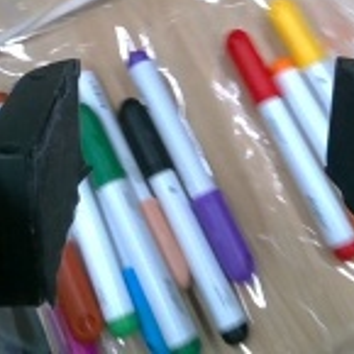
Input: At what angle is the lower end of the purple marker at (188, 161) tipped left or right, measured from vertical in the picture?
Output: 26° right
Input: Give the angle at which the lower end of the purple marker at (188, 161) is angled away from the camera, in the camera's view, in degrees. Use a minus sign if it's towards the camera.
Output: -12
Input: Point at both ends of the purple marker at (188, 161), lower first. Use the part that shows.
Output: (246, 281) and (135, 51)
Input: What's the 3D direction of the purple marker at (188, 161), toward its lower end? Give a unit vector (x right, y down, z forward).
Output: (0.42, 0.89, -0.18)
